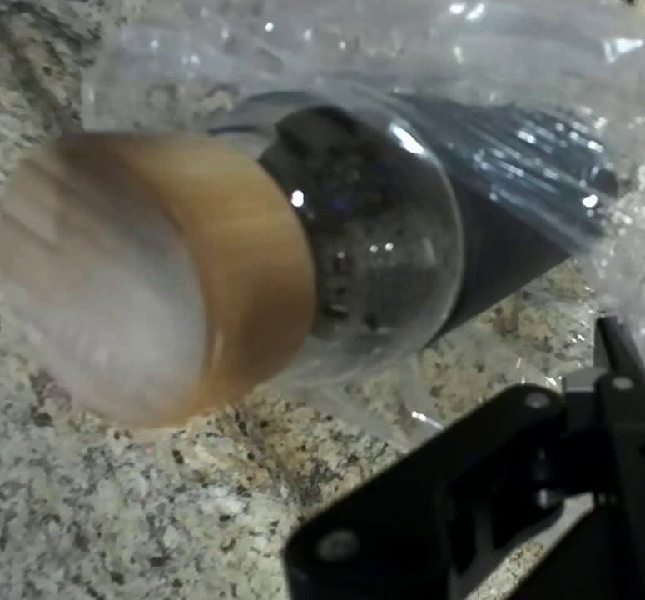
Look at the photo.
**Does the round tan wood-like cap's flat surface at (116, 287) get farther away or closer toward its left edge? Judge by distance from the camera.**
Farther away

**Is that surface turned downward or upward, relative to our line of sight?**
Downward

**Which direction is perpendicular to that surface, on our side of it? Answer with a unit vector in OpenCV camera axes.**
[-0.60, 0.25, -0.76]

